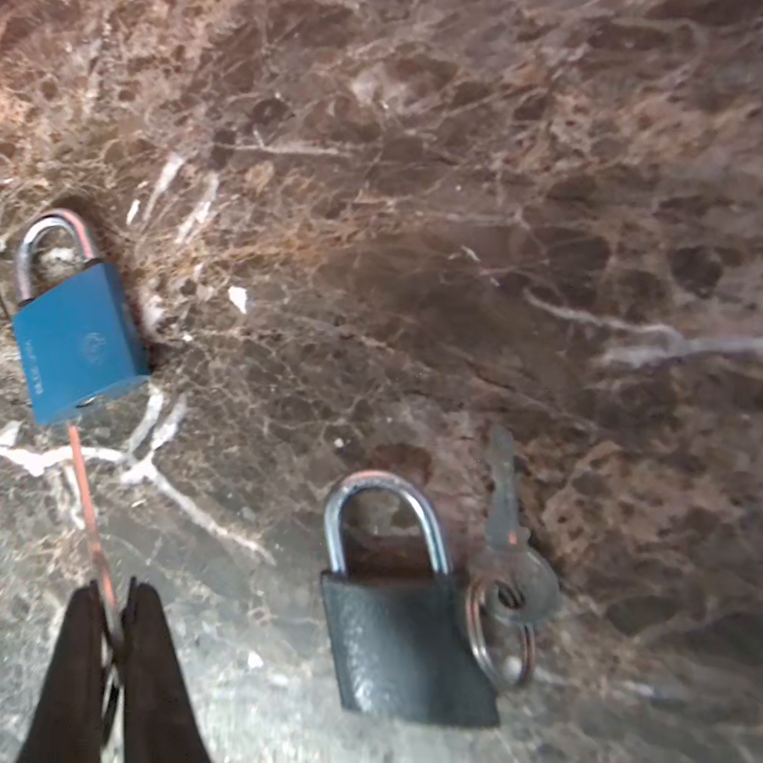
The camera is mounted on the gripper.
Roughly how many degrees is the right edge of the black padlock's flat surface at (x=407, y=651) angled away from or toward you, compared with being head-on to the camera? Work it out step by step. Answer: Normal (right, down, forward): (-0.09, 0.01, -1.00)
Result: toward by 6°
